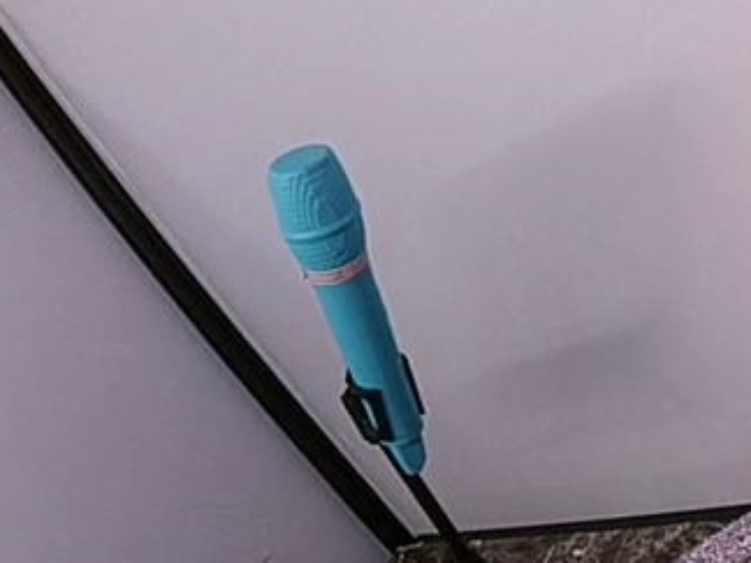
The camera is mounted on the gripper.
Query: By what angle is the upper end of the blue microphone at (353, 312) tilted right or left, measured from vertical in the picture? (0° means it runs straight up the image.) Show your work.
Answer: Ends: upper (296, 149); lower (412, 474)
Result: Left by 20°.
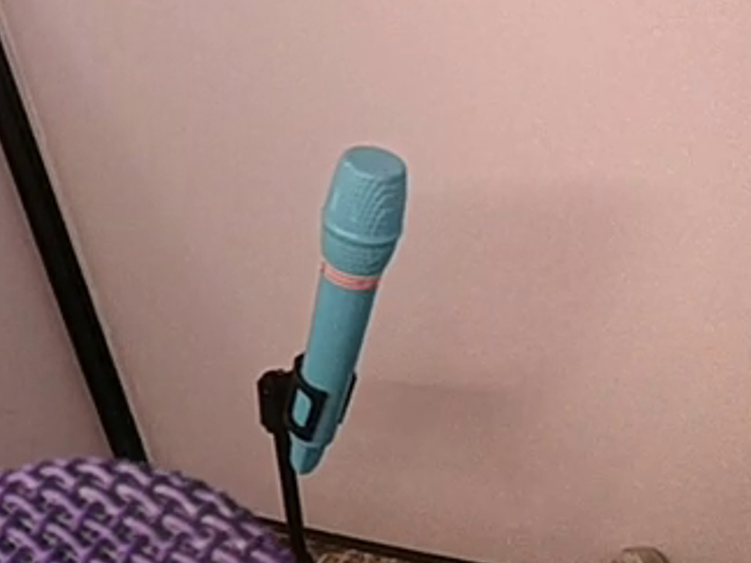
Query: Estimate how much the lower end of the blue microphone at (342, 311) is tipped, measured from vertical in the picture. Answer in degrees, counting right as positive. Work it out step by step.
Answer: Ends: lower (300, 473); upper (377, 148)
Result: -13
